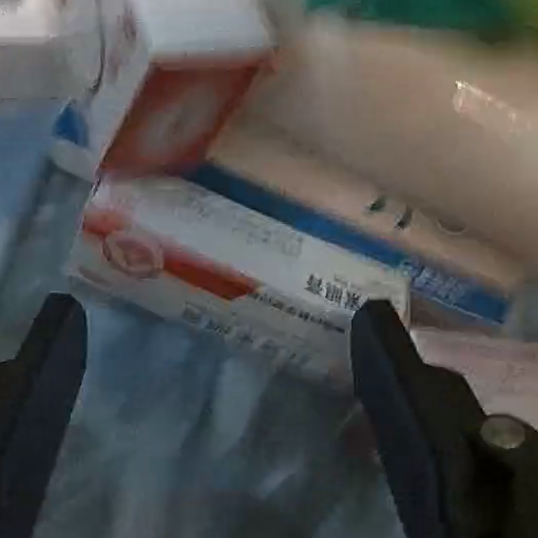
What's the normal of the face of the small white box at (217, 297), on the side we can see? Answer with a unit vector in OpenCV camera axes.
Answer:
x=-0.25, y=0.80, z=-0.54
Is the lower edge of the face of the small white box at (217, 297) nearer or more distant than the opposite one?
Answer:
More distant.
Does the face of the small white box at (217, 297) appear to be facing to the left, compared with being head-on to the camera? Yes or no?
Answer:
Yes.
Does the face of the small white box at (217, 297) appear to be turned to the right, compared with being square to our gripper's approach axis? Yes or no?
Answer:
No.
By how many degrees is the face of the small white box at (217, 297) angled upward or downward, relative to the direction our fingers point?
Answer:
Downward by 31 degrees.
